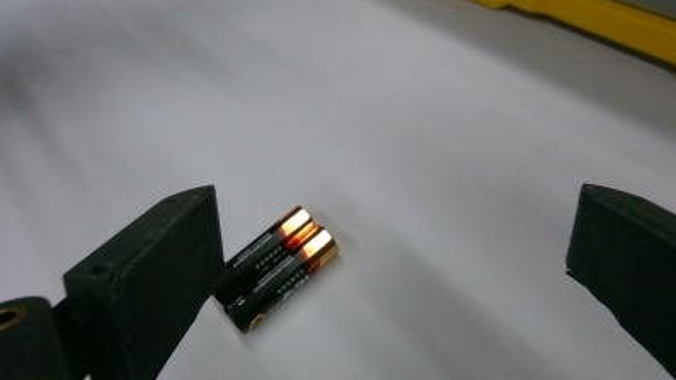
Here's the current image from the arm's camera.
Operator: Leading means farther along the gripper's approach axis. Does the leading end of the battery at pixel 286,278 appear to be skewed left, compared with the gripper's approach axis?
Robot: no
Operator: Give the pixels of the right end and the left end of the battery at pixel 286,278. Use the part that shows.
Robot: 332,237 and 235,324
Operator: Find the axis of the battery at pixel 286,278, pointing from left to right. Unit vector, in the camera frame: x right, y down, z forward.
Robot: [0.74, -0.63, 0.24]
